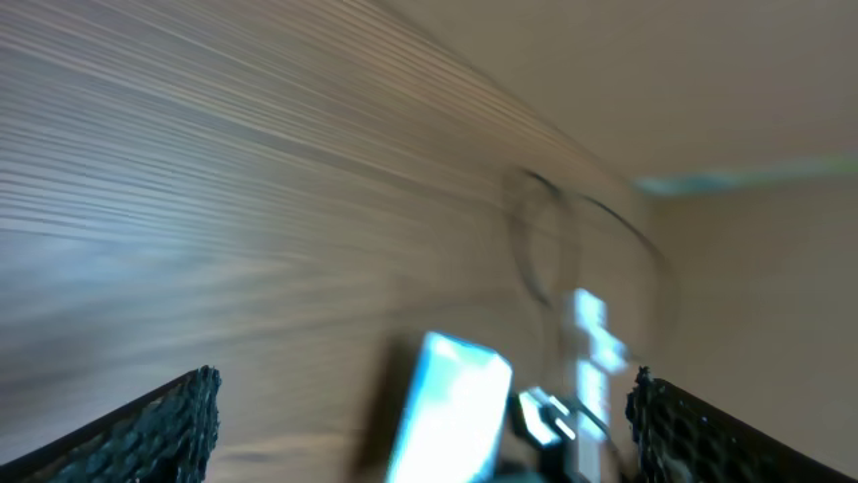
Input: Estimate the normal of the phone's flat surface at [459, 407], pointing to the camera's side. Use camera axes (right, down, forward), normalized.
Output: (0.47, -0.26, -0.84)
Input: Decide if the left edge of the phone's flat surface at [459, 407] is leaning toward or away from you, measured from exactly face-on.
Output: toward me
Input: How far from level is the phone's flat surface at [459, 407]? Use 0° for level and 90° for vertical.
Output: 22°
